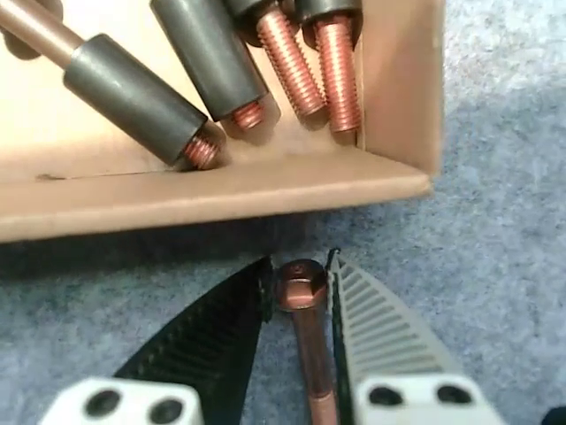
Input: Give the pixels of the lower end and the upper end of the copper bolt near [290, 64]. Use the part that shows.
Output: [312, 113] and [265, 9]
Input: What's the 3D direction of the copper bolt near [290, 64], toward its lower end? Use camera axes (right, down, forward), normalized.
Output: x=0.44, y=0.86, z=0.27
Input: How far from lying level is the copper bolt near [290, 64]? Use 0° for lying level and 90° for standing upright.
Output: 3°.
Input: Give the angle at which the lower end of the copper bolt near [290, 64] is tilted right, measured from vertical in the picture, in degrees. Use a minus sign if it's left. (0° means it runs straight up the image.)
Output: 24
